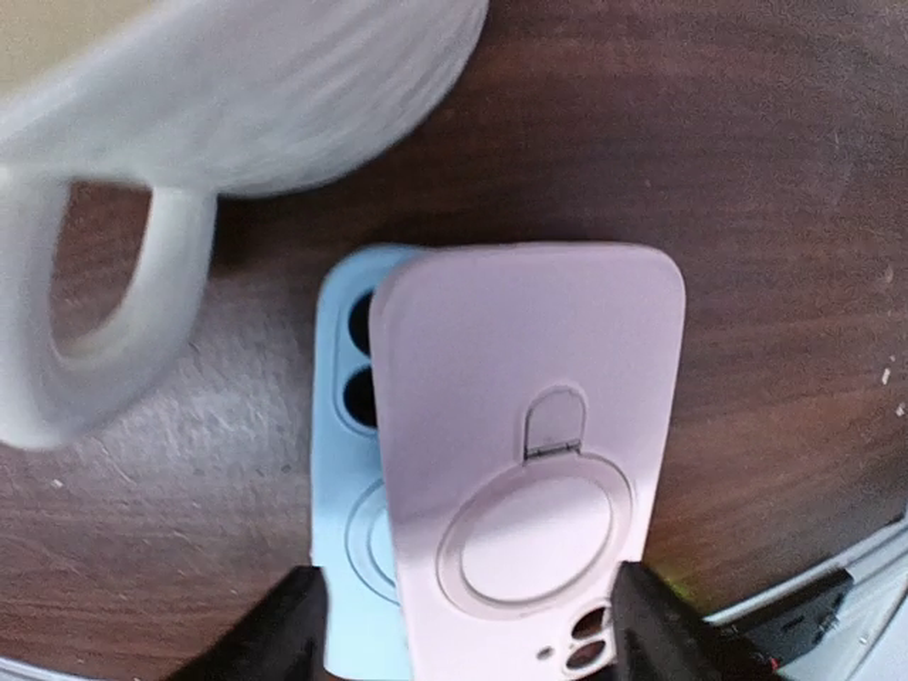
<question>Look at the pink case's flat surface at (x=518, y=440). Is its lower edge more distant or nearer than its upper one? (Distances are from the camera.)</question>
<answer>More distant.</answer>
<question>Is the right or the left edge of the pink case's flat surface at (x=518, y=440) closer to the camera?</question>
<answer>The left edge.</answer>
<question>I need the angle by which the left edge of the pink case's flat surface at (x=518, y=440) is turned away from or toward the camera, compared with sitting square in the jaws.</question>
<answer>Toward the camera by 13°.</answer>
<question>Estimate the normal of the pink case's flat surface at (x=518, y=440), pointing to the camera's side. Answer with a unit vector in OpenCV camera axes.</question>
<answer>[0.21, 0.27, -0.94]</answer>
